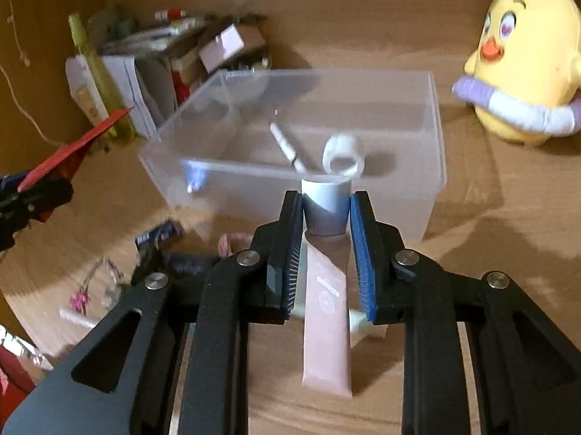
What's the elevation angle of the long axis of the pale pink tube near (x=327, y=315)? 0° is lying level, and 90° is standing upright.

11 degrees.

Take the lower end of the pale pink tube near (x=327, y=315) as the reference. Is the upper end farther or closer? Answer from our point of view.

Farther.

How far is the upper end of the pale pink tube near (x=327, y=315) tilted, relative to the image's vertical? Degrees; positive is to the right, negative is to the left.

-2

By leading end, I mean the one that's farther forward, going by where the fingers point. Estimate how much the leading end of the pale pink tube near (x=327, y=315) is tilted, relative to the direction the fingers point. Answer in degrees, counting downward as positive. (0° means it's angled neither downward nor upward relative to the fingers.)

-32

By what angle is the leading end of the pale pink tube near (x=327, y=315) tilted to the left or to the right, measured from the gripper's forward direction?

2 degrees left.

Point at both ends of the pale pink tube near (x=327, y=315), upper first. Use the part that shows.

(x=324, y=230) and (x=331, y=398)

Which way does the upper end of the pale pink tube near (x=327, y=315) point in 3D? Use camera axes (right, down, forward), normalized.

(0.03, -0.89, 0.45)

